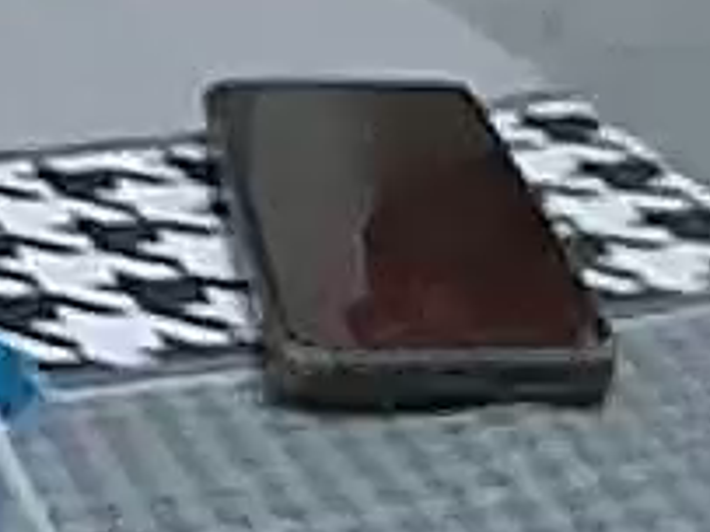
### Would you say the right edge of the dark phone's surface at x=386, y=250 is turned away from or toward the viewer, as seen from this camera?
away

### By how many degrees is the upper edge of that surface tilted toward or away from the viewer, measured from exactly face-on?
65 degrees away

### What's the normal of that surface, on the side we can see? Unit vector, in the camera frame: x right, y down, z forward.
x=0.07, y=-0.90, z=-0.43

